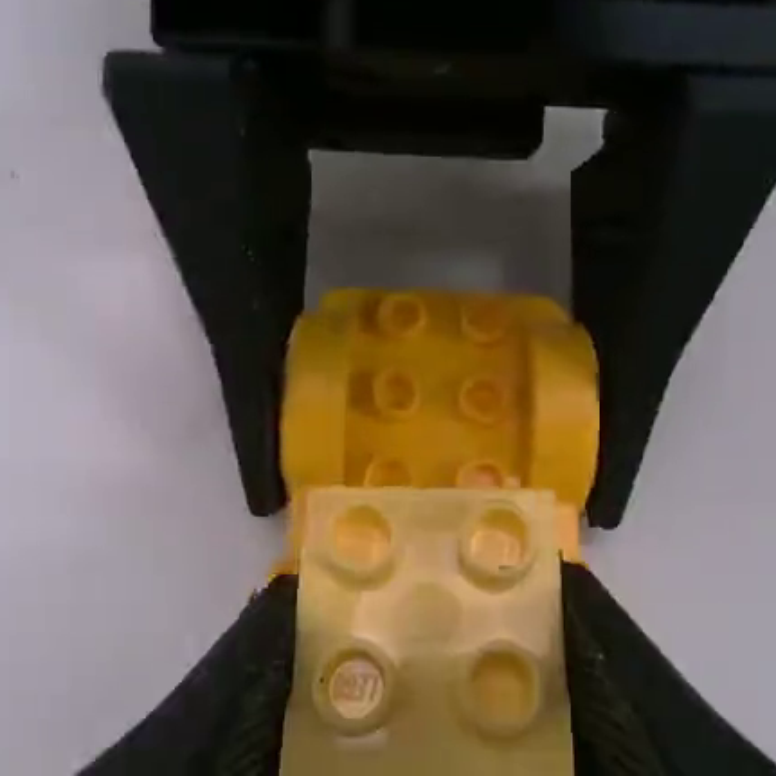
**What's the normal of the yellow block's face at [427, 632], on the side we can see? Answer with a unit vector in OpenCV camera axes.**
x=-0.05, y=-0.39, z=-0.92

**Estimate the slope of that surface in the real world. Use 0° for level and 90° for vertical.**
2°

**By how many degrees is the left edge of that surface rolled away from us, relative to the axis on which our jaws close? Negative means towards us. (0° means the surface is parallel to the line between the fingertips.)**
0

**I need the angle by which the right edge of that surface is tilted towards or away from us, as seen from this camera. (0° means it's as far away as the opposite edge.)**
0°

